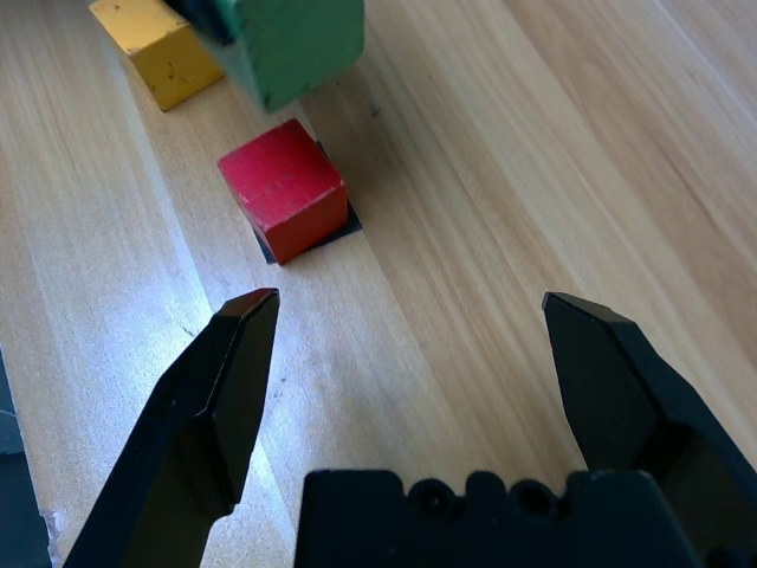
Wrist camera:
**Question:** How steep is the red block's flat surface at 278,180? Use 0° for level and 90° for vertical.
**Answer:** 1°

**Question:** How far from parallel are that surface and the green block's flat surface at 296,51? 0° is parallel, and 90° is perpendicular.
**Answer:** 79°

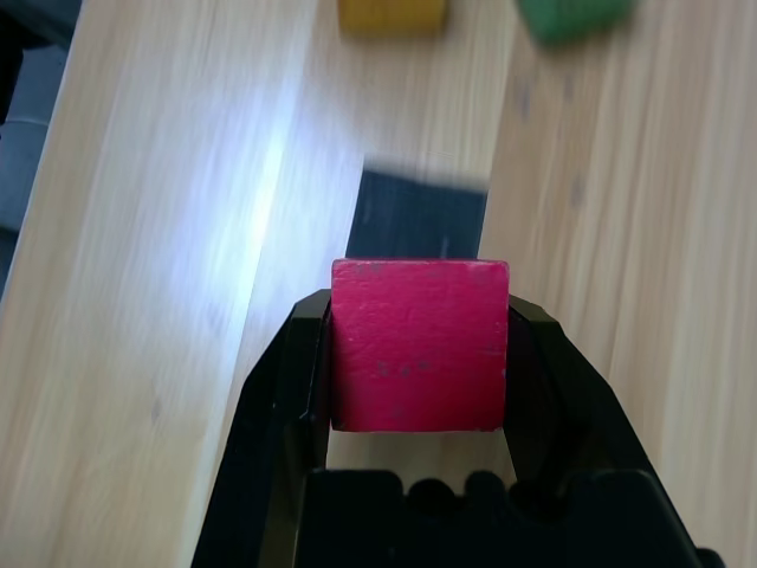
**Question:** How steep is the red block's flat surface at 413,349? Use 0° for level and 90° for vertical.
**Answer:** 8°

